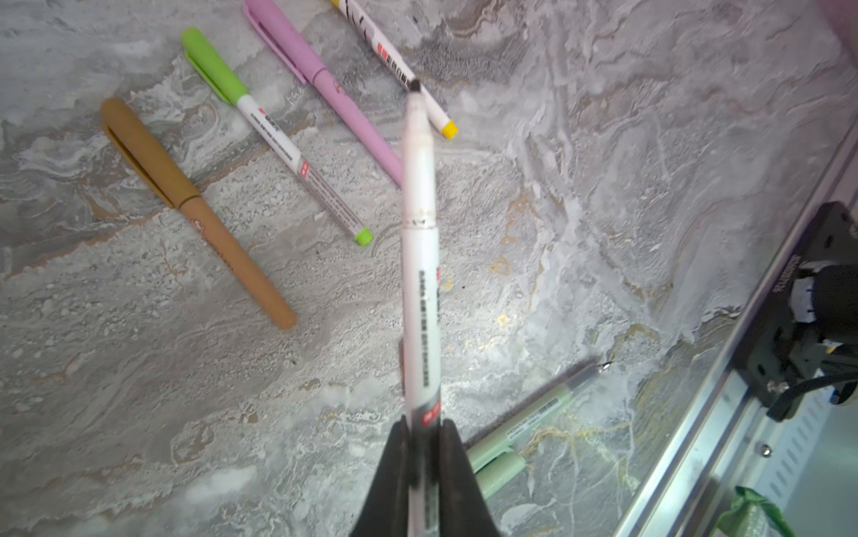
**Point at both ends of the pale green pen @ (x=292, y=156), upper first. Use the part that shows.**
(x=181, y=32) and (x=368, y=243)

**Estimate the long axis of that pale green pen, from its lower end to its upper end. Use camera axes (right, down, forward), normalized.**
(-0.68, -0.72, -0.13)

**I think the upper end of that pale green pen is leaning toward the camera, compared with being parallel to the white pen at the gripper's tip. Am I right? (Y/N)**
N

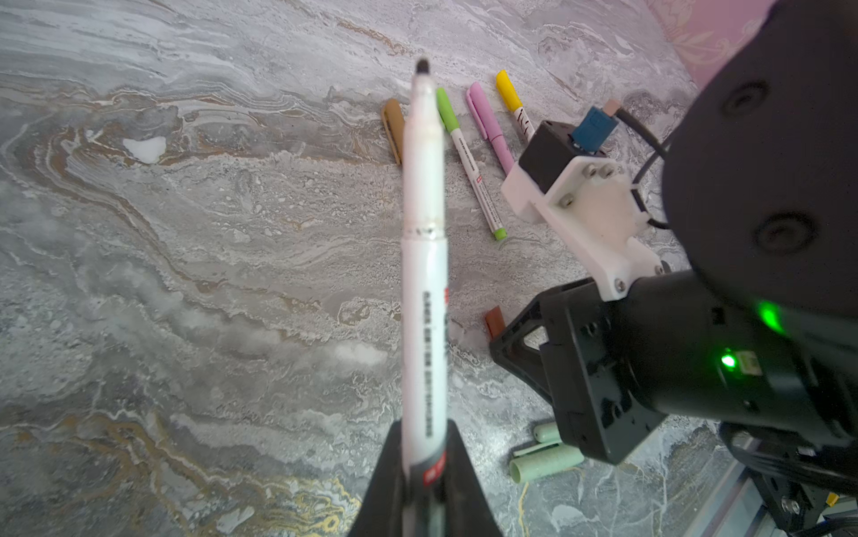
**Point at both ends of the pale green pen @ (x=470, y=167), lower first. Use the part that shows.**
(x=501, y=239) and (x=436, y=89)

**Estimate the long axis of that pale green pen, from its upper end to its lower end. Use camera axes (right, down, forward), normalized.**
(0.38, 0.91, -0.13)

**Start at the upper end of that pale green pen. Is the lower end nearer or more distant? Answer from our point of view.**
nearer

